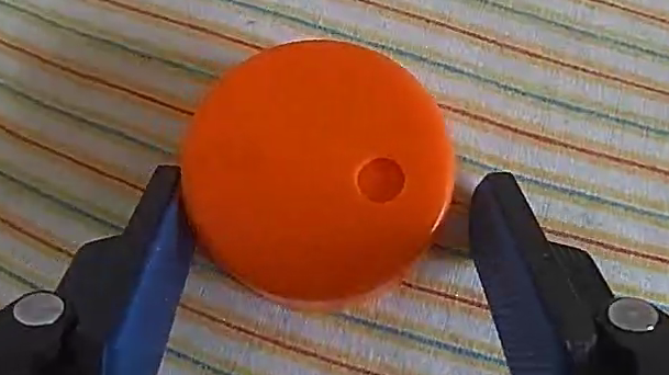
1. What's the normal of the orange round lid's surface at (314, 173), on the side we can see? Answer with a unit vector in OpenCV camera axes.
[-0.03, -0.13, -0.99]
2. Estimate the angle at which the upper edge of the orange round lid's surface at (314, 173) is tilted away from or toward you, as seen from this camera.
8 degrees away
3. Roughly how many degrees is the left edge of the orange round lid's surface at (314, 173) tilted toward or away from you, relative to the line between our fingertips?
3 degrees away
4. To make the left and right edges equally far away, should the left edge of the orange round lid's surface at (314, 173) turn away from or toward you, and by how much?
turn it 4 degrees toward me
